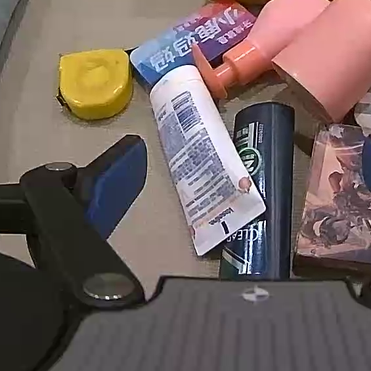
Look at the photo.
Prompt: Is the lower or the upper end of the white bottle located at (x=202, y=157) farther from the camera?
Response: The upper end.

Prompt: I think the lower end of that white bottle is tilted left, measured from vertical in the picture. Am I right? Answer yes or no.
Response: No.

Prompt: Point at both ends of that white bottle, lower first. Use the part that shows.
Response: (x=234, y=244) and (x=171, y=69)

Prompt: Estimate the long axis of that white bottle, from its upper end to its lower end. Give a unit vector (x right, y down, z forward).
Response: x=0.30, y=0.91, z=-0.29

